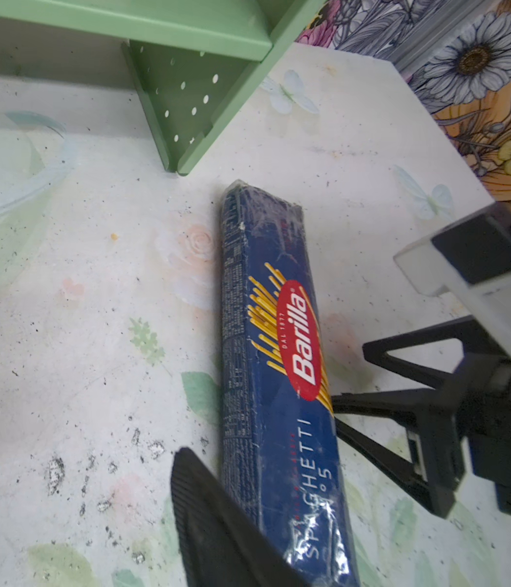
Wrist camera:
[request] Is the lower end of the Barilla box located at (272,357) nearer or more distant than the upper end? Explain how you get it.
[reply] Ends: lower (295,581); upper (254,178)
Axis, upper to lower (right, down, forward): [0.07, 0.89, -0.44]
Result: nearer
